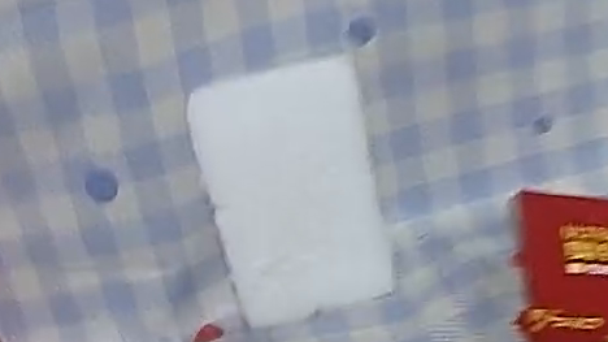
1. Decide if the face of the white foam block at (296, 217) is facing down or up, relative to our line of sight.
Down
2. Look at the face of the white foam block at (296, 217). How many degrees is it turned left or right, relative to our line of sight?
6° right
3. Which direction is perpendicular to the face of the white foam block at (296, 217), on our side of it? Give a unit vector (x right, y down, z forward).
(0.10, 0.39, -0.92)
